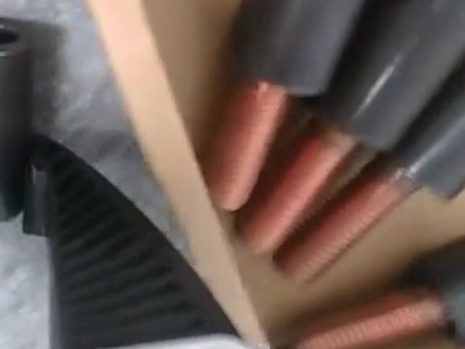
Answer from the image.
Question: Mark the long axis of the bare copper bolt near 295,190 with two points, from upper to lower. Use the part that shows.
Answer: 341,131 and 250,249

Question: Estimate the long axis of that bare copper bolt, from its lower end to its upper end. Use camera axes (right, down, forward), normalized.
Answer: [0.51, -0.74, -0.44]

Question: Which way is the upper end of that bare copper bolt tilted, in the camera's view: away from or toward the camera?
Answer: toward the camera

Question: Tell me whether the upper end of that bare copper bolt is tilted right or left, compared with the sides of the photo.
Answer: right

